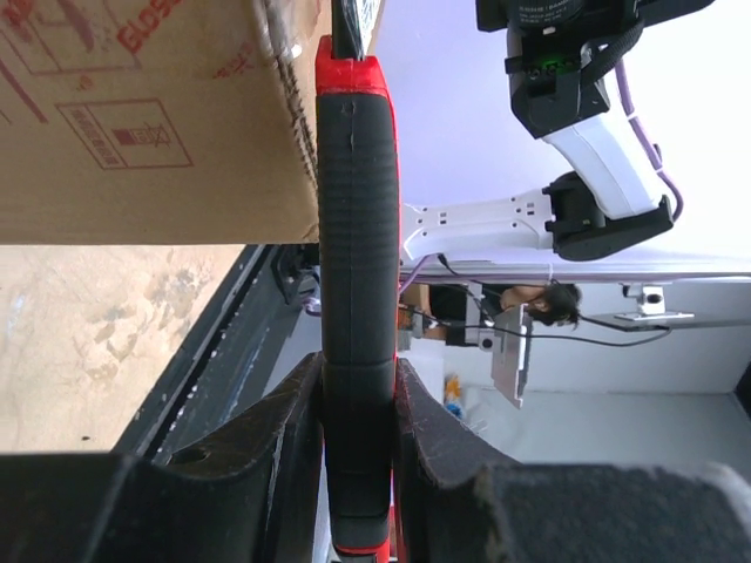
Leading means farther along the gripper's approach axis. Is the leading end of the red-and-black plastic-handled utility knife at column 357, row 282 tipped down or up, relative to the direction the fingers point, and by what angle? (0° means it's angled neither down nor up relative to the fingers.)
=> 58° up
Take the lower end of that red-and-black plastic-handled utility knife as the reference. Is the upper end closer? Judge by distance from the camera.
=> yes
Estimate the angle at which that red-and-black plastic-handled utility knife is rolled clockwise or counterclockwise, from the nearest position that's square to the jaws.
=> 0°
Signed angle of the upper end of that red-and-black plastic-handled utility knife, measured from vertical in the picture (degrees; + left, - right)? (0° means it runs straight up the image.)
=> 0
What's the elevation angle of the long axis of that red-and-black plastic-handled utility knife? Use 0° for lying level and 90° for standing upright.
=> 3°
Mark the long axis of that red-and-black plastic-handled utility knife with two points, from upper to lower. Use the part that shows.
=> column 355, row 0 and column 360, row 562
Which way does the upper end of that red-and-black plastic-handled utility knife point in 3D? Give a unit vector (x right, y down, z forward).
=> [0.00, -0.96, -0.28]
